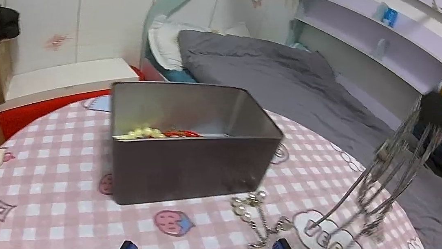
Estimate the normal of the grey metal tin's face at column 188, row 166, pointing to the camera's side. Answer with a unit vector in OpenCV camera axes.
[0.34, 0.56, -0.75]
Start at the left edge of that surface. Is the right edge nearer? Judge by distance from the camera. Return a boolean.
False
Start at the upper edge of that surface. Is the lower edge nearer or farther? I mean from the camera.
Farther.
